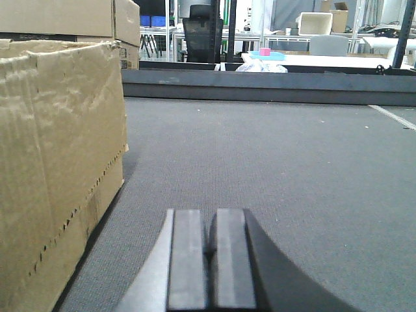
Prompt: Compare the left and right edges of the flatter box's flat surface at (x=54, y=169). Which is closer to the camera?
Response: Left.

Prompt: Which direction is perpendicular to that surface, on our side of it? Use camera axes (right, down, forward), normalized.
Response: (1.00, 0.04, 0.00)

